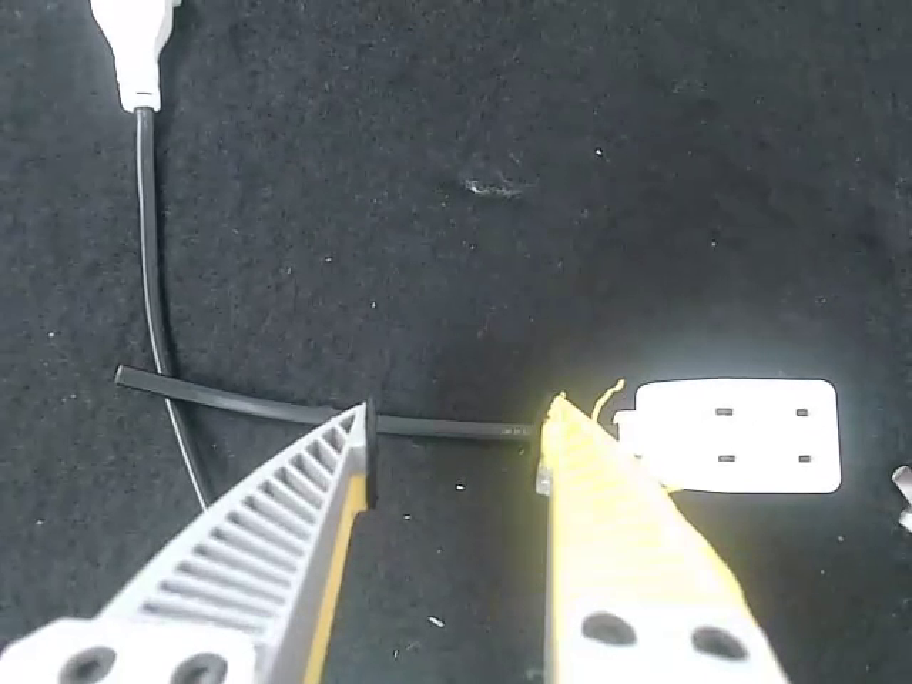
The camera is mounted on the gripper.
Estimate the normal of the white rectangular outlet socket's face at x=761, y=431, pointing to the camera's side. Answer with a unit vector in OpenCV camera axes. (0.09, -0.13, -0.99)
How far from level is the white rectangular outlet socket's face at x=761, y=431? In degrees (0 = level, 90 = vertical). 3 deg.
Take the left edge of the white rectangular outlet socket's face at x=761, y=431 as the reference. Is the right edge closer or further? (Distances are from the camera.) Further.
